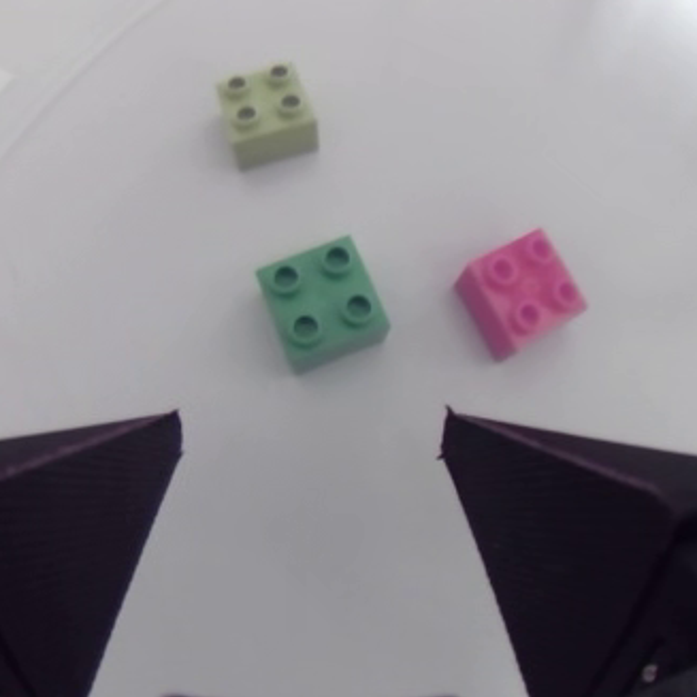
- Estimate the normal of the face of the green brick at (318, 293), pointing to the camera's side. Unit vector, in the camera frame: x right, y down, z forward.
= x=0.05, y=-0.16, z=-0.99
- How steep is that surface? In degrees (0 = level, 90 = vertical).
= 2°.
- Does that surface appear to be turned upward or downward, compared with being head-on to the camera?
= Up.
